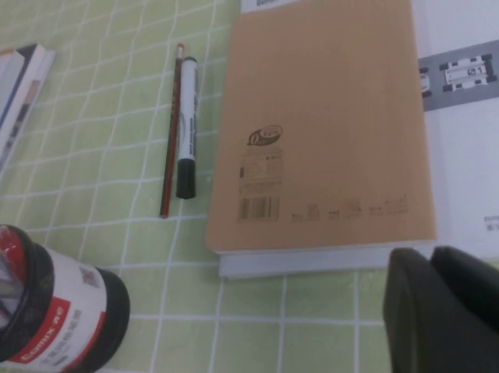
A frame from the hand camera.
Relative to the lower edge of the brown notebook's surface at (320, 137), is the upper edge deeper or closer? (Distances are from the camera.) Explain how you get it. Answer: Normal (right, down, forward): [-0.37, -0.45, -0.81]
Result: deeper
